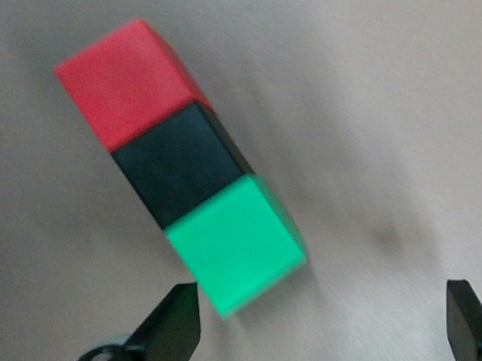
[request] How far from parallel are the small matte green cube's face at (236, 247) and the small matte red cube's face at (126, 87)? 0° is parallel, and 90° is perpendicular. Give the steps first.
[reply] Normal (right, down, forward): [-0.16, 0.02, -0.99]
Other normal: [-0.14, -0.01, -0.99]
Result: 2°.
